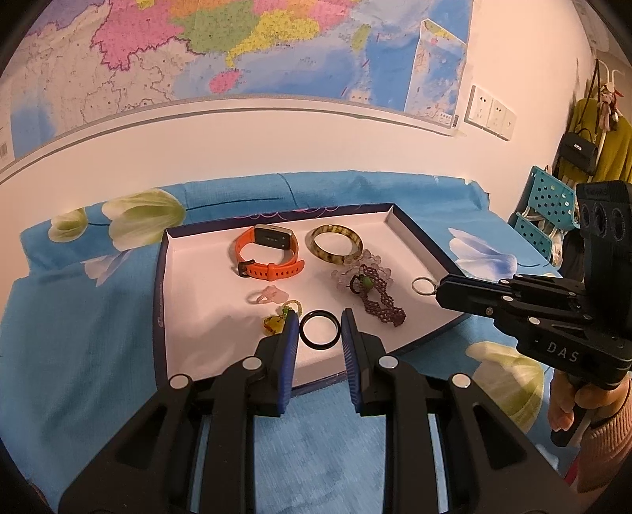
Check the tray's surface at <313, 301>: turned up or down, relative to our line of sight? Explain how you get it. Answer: Normal (right, down, forward): [0.15, -0.72, -0.68]
Result: Up
